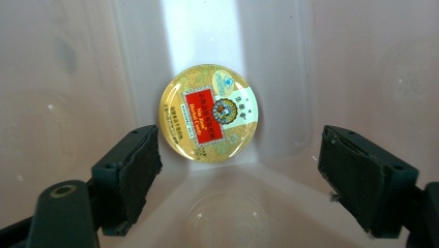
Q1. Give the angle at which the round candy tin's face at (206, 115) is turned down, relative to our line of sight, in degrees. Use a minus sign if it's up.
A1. 6

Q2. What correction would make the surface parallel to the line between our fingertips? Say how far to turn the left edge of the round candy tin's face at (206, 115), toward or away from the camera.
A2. turn it 1 deg away from the camera

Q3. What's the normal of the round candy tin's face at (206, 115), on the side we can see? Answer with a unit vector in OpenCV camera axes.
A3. [0.03, 0.14, -0.99]

